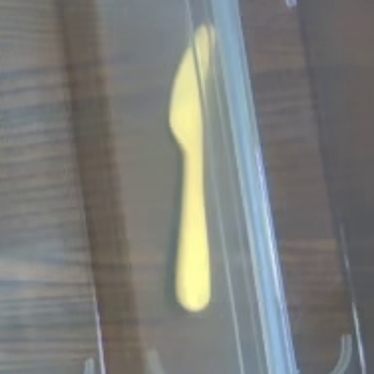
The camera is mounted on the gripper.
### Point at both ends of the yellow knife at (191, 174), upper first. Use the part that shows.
(187, 28) and (195, 311)

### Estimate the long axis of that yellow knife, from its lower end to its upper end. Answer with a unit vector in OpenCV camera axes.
[-0.06, -1.00, 0.02]

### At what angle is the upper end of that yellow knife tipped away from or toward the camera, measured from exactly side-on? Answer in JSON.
{"direction": "away", "degrees": 2}

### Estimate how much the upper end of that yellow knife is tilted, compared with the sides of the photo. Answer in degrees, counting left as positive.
2

